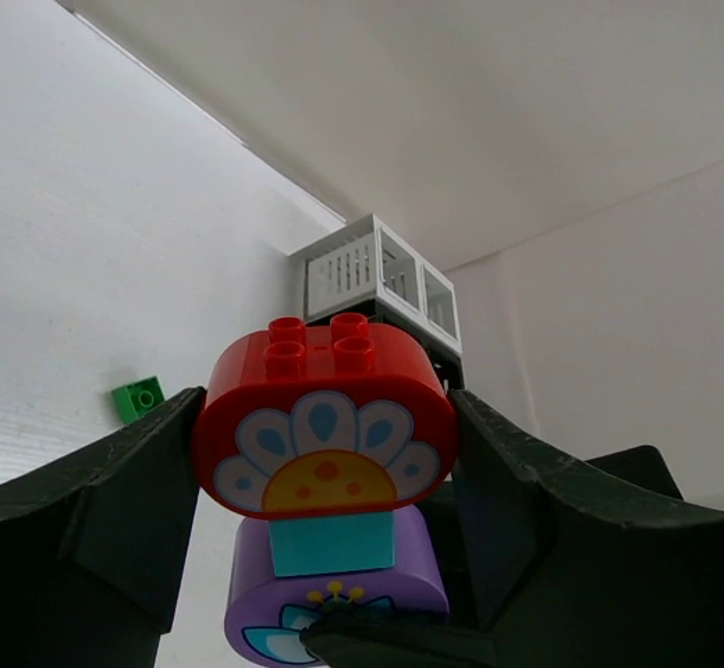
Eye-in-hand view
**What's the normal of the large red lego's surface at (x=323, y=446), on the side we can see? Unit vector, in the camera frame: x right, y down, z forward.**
(0.09, 0.37, -0.93)

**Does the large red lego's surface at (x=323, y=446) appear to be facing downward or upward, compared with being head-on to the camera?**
down

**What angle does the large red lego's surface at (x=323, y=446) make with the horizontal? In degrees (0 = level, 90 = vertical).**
63 degrees

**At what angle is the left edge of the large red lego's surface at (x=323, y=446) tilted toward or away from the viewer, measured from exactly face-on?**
toward by 2 degrees

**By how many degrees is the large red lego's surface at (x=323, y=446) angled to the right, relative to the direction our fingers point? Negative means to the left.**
4

